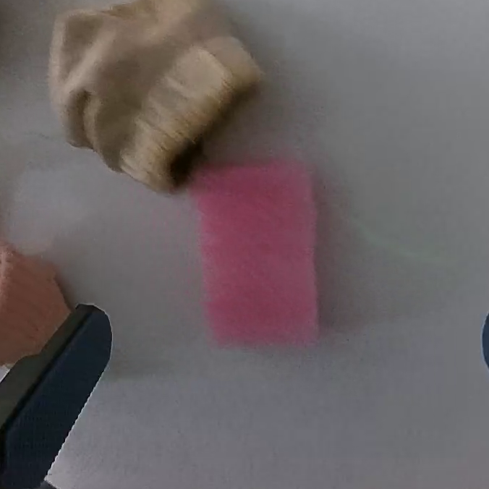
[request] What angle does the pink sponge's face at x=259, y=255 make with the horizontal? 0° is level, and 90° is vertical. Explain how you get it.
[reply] Normal (right, down, forward): (-0.15, 0.16, -0.98)
Up: (-0.25, 0.22, -0.94)
Result: 7°
